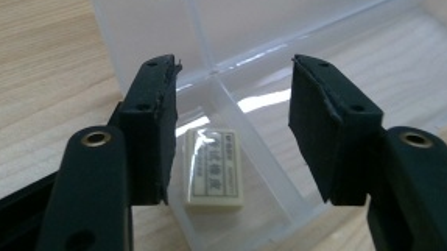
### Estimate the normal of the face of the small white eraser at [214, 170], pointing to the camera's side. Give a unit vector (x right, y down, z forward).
[0.10, -0.47, -0.88]

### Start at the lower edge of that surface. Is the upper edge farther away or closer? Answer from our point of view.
Farther away.

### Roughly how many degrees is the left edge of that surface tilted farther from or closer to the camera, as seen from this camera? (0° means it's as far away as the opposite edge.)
5° closer to the camera.

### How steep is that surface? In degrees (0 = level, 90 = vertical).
3°.

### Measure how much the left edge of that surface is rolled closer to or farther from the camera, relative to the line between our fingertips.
3° closer to the camera.

